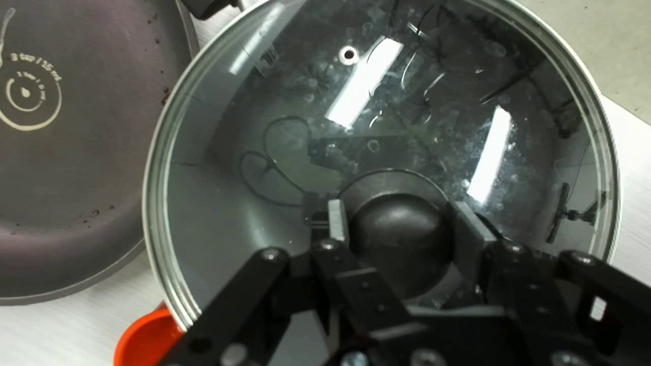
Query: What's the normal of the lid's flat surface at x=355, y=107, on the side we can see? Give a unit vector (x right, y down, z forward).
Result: x=0.03, y=0.18, z=-0.98
